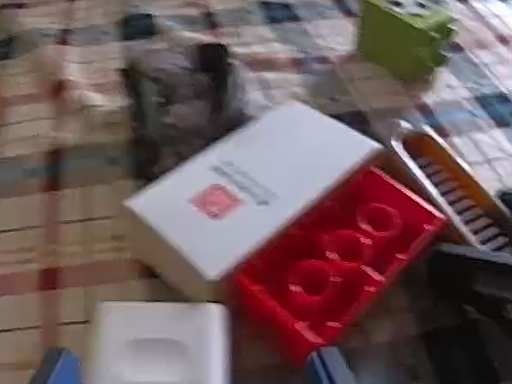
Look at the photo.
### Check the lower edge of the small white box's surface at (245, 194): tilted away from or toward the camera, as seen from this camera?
toward

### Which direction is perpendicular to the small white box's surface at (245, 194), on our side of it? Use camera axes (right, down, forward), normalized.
(0.04, -0.66, -0.75)

